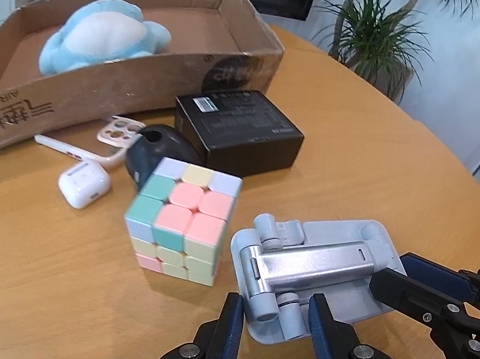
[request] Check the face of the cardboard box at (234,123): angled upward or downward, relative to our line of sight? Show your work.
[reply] Normal (right, down, forward): (0.17, -0.70, -0.69)
Result: up
